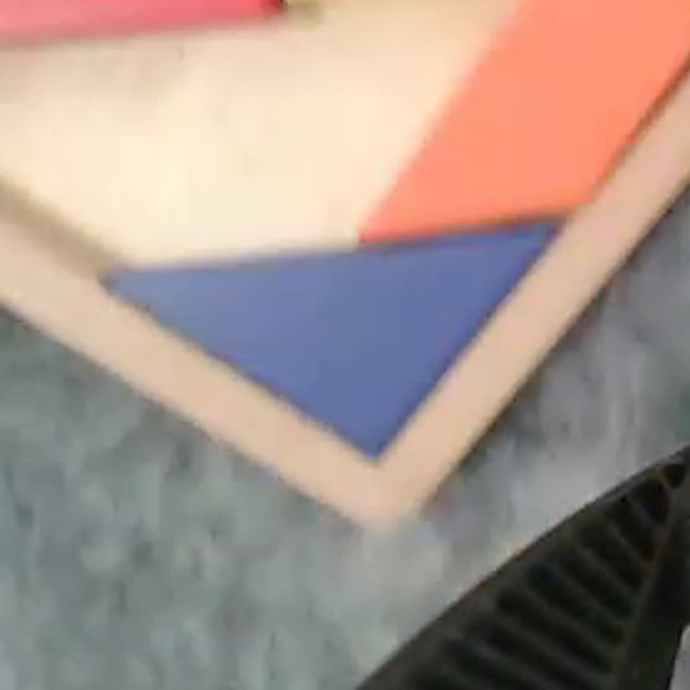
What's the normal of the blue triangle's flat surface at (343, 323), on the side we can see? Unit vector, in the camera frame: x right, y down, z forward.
[-0.23, 0.23, -0.95]

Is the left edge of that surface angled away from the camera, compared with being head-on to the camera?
Yes

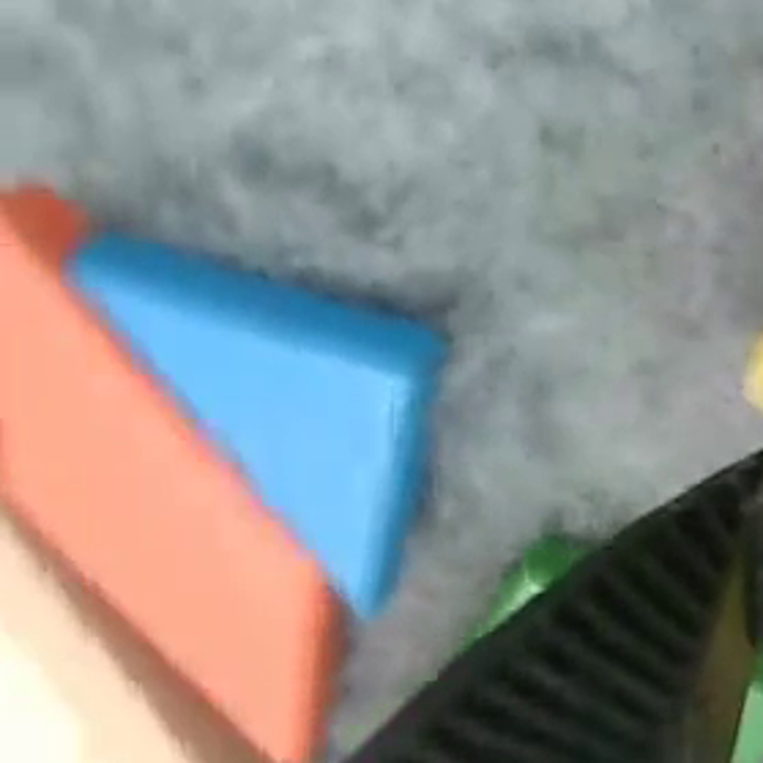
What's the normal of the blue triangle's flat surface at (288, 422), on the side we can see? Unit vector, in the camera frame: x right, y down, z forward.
[-0.40, 0.47, -0.78]

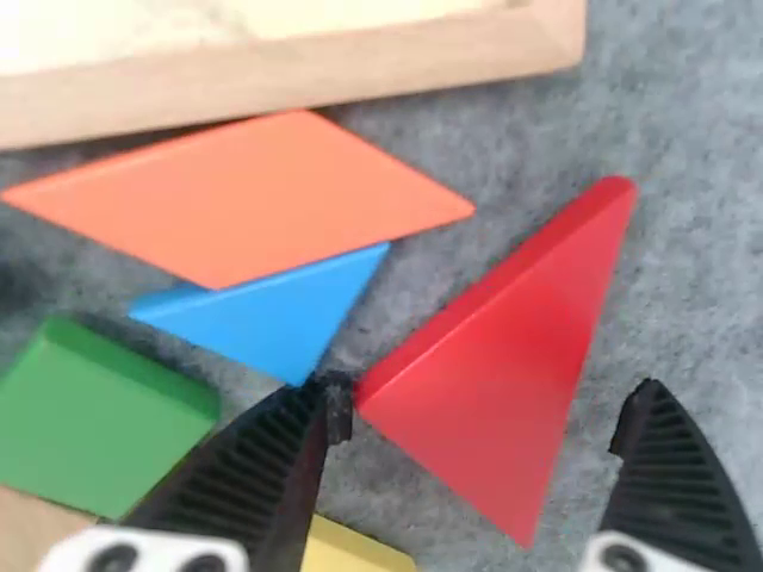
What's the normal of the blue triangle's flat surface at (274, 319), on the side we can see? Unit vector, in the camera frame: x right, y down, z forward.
[0.17, 0.46, -0.87]

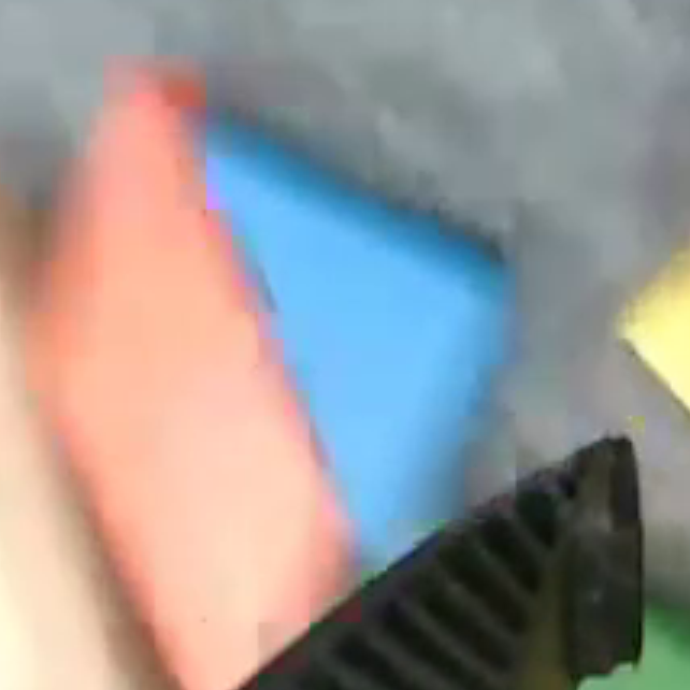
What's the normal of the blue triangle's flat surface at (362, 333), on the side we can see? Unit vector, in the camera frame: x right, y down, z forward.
[-0.35, 0.24, -0.90]

